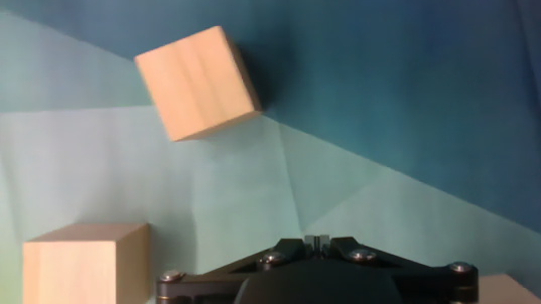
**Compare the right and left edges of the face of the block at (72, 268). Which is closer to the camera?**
right

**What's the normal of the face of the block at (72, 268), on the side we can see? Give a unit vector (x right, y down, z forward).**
x=-0.08, y=0.07, z=-0.99

